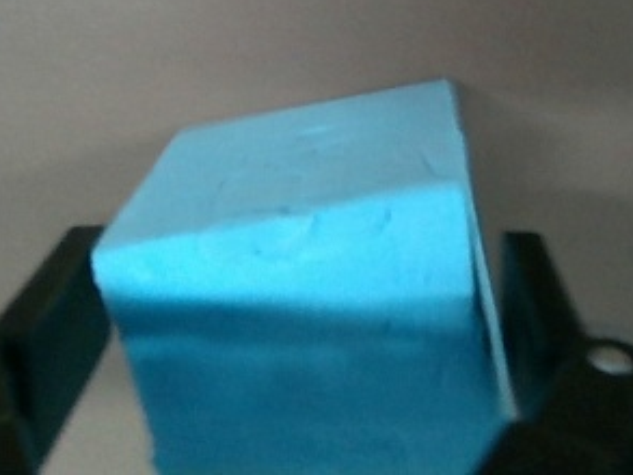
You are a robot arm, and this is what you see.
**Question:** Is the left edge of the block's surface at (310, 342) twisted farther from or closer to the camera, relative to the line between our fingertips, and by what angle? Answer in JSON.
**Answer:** {"direction": "farther", "degrees": 2}

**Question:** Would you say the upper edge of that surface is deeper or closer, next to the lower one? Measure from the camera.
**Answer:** closer

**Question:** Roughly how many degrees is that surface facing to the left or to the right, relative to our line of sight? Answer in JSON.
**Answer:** {"direction": "left", "degrees": 5}

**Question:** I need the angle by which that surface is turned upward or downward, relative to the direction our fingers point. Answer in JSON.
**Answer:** {"direction": "down", "degrees": 2}

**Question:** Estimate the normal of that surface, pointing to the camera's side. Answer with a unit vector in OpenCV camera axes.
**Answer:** [-0.07, 0.45, -0.89]

